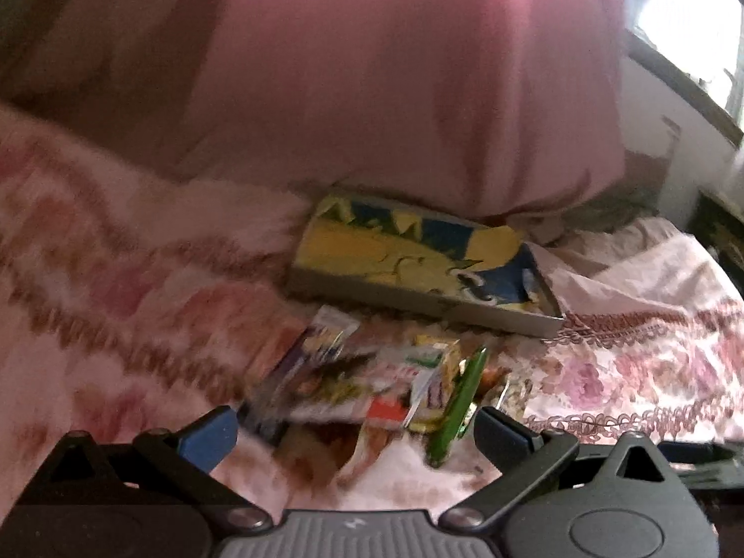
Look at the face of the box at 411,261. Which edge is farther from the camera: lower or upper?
The upper edge
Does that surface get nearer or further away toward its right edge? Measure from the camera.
Further away
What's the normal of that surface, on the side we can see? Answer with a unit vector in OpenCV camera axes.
x=0.20, y=-0.80, z=-0.56
